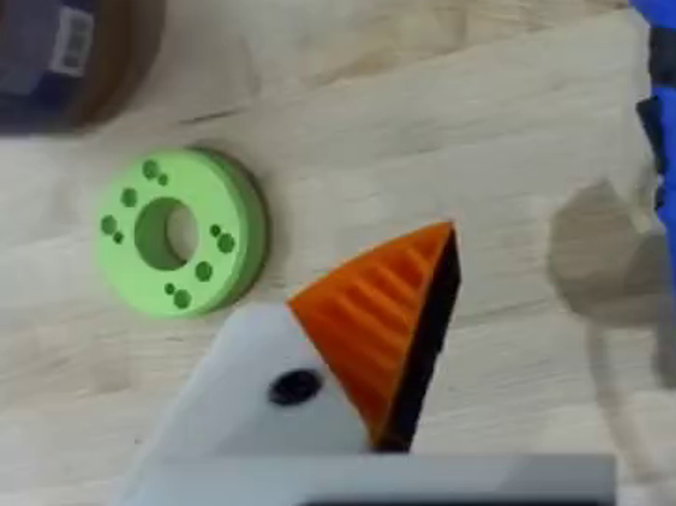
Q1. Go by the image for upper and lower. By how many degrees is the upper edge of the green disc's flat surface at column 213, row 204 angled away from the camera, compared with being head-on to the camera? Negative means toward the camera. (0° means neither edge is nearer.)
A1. 0

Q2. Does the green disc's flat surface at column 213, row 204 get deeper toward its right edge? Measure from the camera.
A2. No

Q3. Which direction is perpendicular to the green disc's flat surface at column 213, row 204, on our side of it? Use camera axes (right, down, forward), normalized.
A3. (-0.51, 0.06, -0.86)

